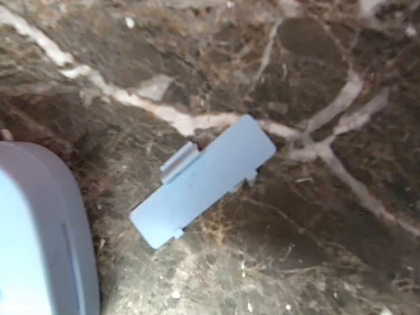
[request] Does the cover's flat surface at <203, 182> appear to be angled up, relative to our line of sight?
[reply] no
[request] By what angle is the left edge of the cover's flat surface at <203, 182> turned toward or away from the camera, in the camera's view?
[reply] away from the camera by 6 degrees
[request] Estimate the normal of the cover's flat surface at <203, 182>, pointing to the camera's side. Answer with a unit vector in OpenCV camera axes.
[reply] (-0.08, 0.08, -0.99)
